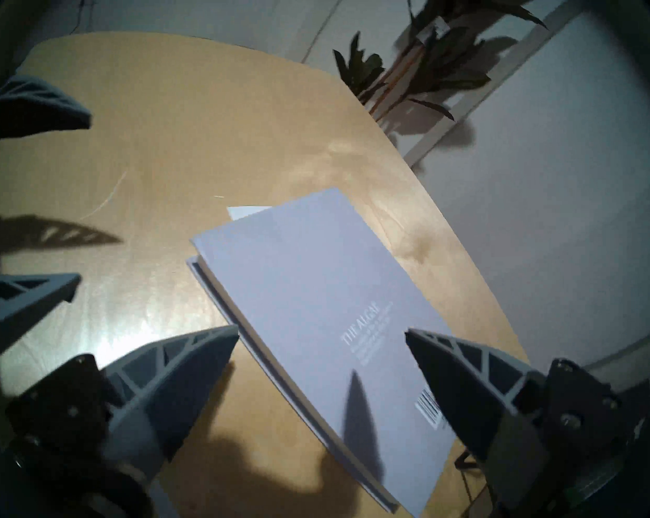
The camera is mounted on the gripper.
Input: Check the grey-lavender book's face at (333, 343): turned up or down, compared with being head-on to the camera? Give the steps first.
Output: Normal (right, down, forward): (0.50, -0.48, -0.72)
Result: up
